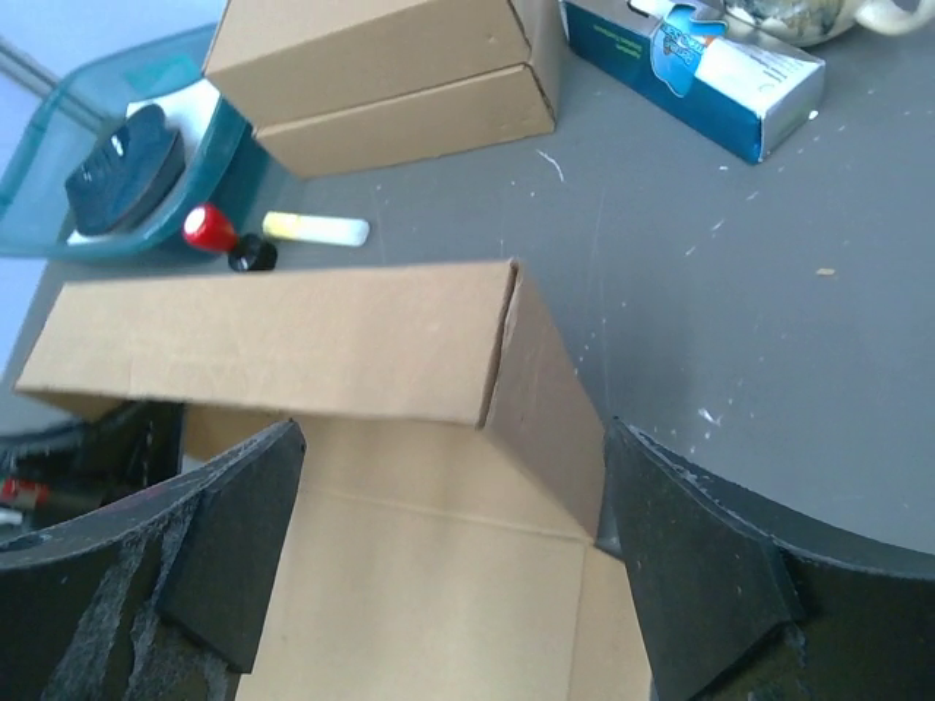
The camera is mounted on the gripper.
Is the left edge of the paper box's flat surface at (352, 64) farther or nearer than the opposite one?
farther
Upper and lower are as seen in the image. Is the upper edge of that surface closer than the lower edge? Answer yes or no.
yes
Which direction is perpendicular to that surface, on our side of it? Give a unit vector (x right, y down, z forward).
[-0.19, 0.90, -0.39]
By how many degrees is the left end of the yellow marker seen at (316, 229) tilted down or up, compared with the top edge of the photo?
up by 5 deg
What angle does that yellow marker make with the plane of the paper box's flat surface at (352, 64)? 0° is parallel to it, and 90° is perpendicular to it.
9 deg
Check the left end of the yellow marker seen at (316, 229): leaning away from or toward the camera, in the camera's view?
away
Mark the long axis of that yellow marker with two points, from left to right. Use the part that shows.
(262, 224) and (368, 234)
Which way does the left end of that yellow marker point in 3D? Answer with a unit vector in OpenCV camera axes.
[-0.88, -0.17, 0.45]
